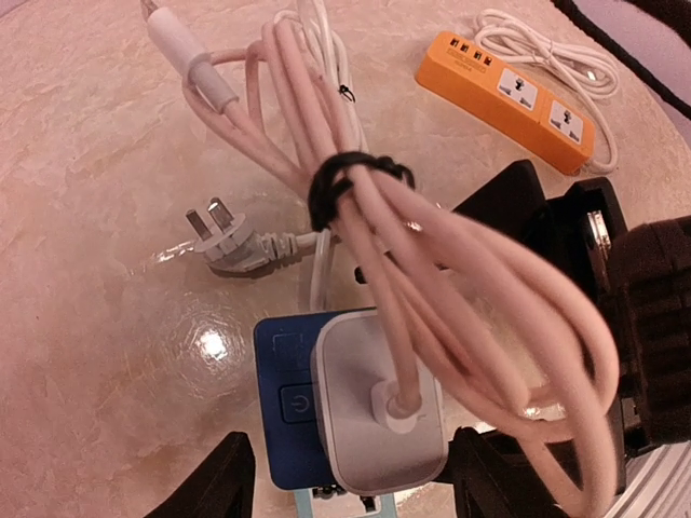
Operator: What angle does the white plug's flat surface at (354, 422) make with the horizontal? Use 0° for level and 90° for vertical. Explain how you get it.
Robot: Normal (right, down, forward): (0.12, -0.31, -0.94)
Up: (0.15, -0.31, -0.94)
Result: 2°.
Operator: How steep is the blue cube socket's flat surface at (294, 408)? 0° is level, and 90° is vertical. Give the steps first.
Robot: Normal (right, down, forward): (0.09, -0.33, -0.94)
Up: (0.15, -0.31, -0.94)
Result: 4°.
